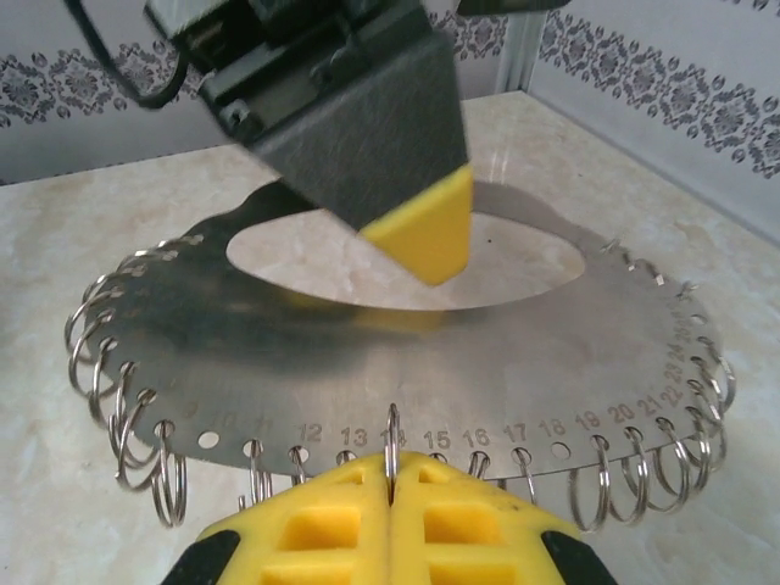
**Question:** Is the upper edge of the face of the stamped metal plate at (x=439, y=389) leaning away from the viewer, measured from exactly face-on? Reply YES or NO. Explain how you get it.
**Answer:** Normal (right, down, forward): [0.09, -0.73, -0.68]
Result: YES

